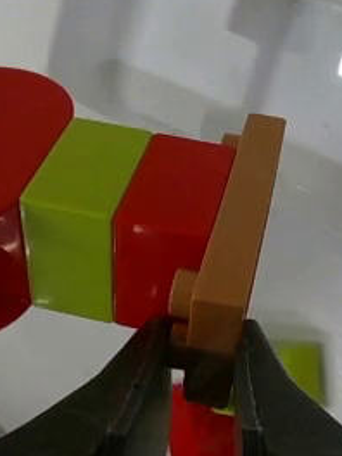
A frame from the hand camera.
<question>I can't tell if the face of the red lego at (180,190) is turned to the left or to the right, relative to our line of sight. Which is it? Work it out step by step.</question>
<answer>Normal (right, down, forward): (0.08, -0.75, -0.66)
Result: To the right</answer>
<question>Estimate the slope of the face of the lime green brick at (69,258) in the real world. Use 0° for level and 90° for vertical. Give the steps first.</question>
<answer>Normal (right, down, forward): (-0.22, 0.60, -0.77)
Up: (-0.69, 0.04, -0.72)
Result: 43 degrees</answer>
